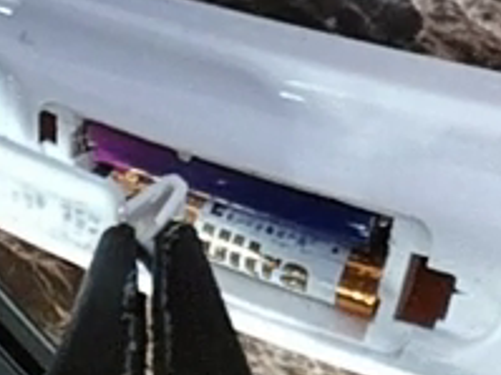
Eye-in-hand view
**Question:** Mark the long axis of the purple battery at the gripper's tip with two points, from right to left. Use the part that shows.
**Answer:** (379,232) and (81,133)

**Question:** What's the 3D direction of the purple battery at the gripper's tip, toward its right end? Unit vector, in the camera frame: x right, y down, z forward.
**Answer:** x=0.90, y=0.31, z=-0.30

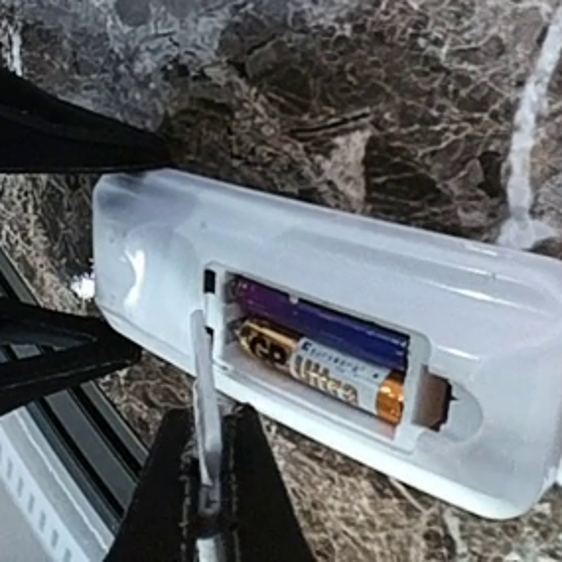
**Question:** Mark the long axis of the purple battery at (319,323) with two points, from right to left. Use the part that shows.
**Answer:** (410,356) and (229,288)

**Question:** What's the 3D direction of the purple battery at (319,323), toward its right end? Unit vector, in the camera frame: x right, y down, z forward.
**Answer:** x=0.75, y=0.28, z=-0.60

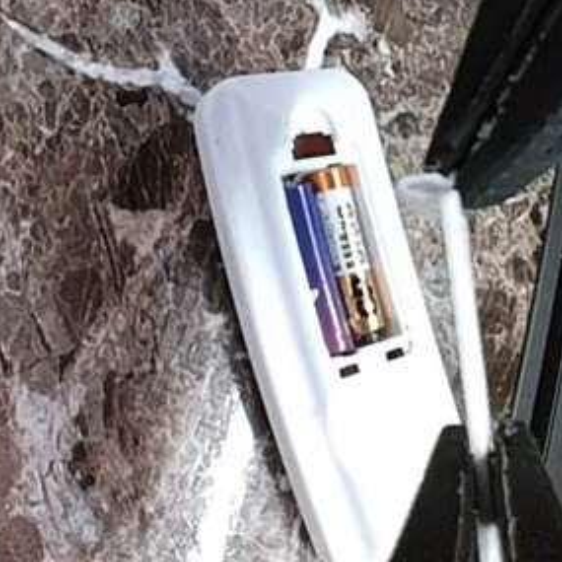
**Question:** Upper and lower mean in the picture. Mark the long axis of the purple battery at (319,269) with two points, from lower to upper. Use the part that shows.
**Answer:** (341,354) and (298,183)

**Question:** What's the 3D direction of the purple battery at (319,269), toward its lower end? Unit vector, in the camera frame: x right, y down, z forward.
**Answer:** x=0.23, y=0.97, z=-0.01

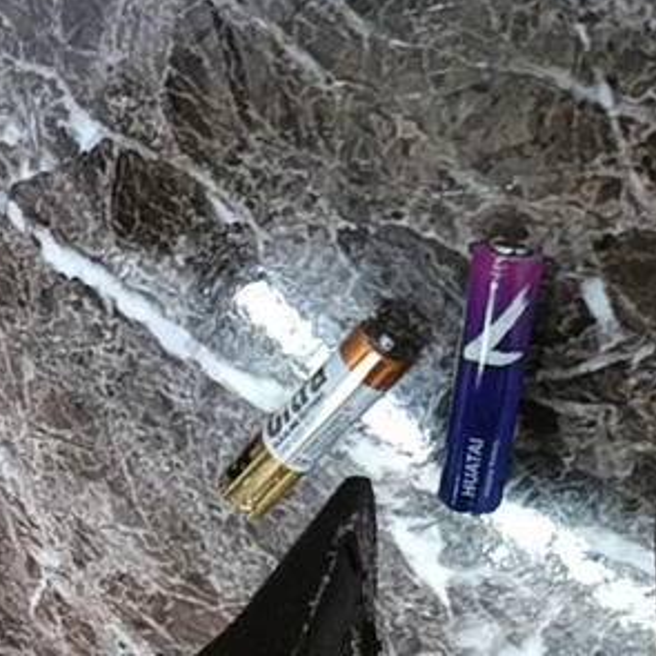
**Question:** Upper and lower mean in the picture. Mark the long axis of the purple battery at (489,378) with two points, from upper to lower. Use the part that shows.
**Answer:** (509,243) and (470,513)

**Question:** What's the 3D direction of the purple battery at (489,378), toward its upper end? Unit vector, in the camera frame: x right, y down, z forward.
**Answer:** x=0.09, y=-0.94, z=-0.33

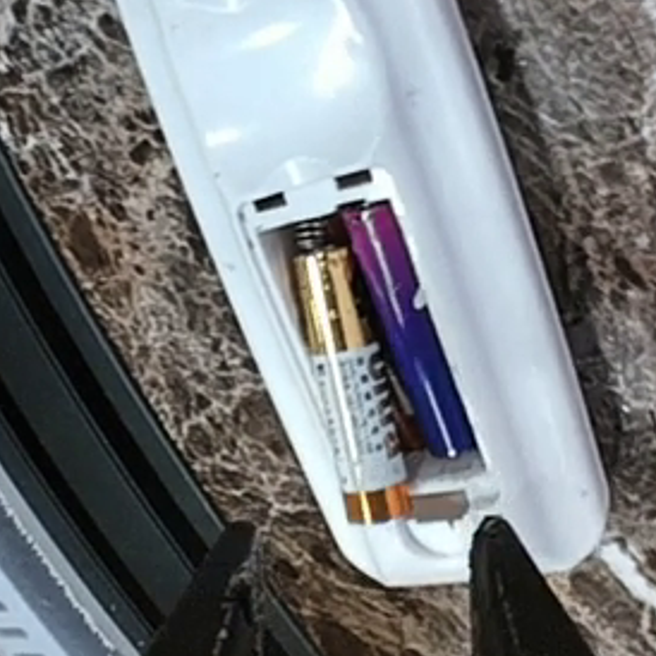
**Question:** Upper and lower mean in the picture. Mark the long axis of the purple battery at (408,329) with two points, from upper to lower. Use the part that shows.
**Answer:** (362,203) and (455,455)

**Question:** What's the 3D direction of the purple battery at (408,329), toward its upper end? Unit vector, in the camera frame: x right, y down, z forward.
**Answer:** x=-0.35, y=-0.89, z=-0.29

